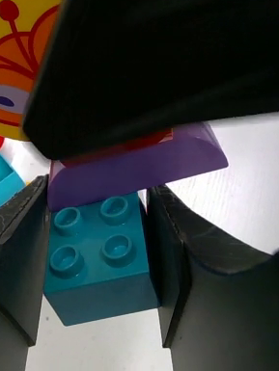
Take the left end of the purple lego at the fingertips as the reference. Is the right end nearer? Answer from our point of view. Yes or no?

yes

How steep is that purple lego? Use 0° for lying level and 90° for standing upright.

29°

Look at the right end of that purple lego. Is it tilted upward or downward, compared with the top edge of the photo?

upward

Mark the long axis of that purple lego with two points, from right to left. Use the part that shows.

(221,143) and (46,196)

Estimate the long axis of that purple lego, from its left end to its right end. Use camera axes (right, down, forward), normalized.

x=0.94, y=-0.28, z=-0.19

